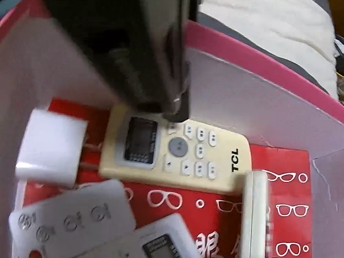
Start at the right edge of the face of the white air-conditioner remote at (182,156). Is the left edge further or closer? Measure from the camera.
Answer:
Closer.
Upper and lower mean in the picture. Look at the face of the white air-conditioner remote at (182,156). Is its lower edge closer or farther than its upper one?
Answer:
Closer.
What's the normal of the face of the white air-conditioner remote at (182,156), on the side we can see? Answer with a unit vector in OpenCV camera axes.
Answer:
[0.33, -0.35, -0.87]
